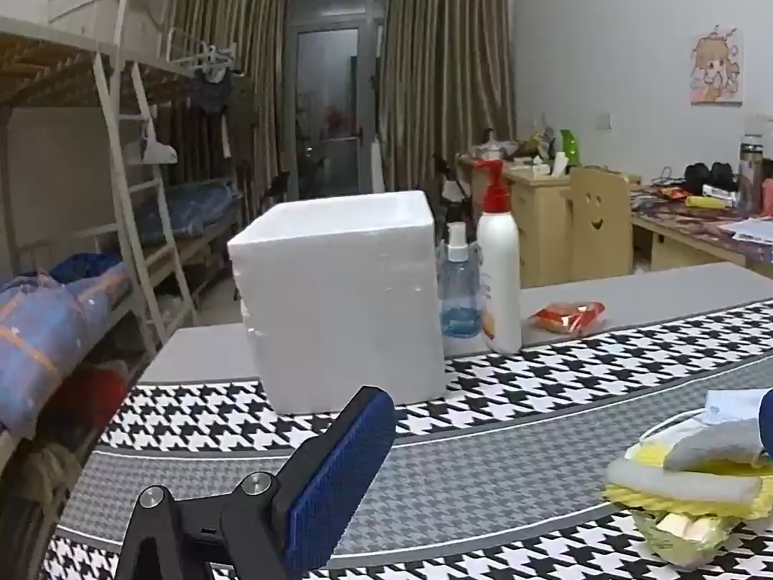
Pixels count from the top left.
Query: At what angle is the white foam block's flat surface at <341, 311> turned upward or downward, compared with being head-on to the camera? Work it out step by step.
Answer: Normal (right, down, forward): x=-0.01, y=0.36, z=-0.93
Result: Down by 24°
